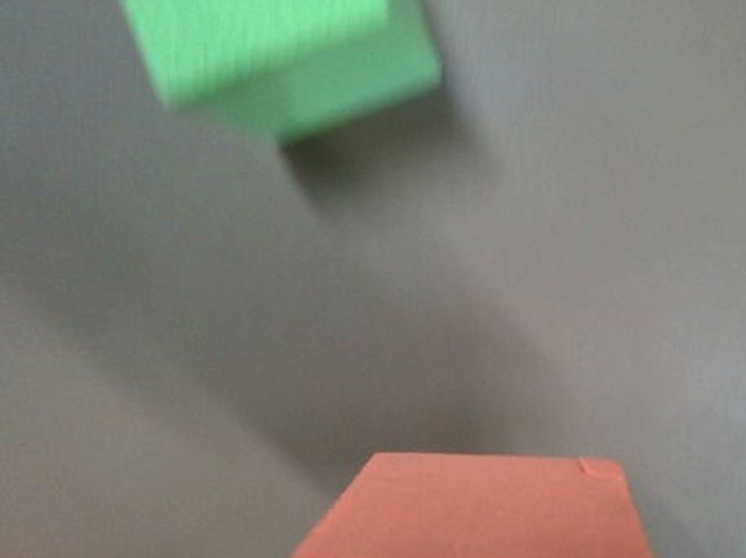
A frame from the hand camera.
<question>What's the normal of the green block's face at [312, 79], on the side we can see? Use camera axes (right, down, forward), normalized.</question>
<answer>x=0.32, y=0.95, z=-0.07</answer>
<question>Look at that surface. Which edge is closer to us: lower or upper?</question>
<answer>upper</answer>
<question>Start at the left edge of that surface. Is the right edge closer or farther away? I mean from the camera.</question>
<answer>farther away</answer>
